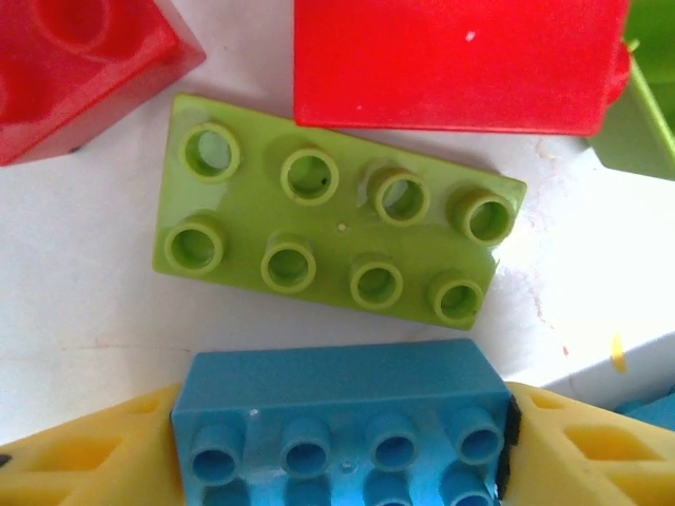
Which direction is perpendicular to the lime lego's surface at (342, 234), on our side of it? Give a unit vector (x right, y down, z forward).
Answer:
(0.08, 0.33, -0.94)
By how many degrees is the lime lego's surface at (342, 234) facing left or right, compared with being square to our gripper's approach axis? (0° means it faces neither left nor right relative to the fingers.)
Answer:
6° right
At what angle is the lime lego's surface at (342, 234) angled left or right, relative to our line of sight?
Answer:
6° right
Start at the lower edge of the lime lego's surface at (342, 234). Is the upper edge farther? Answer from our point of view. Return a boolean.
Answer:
False
